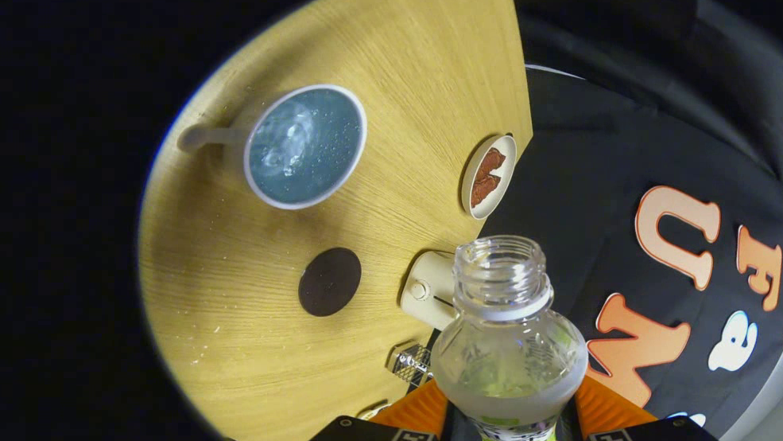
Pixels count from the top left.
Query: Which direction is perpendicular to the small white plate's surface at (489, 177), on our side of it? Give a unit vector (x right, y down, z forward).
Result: x=0.71, y=0.27, z=-0.65
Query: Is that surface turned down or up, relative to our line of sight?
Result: Down
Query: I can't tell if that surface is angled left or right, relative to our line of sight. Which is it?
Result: Right
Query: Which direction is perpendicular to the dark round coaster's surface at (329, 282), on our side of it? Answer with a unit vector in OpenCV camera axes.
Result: x=0.72, y=0.30, z=-0.62
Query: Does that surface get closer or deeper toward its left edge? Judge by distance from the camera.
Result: Closer
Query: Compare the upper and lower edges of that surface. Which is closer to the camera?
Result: Upper
